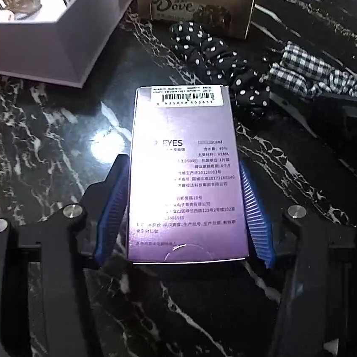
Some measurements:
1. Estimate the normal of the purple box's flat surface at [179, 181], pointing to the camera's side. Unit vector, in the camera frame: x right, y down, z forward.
(0.01, -0.32, -0.95)
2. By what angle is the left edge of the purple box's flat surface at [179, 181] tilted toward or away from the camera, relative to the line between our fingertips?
0°
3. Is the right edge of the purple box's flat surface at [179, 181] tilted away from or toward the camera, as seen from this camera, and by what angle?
1° away
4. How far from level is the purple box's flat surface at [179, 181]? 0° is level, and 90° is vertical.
0°
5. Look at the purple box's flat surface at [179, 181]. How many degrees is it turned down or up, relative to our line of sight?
18° up
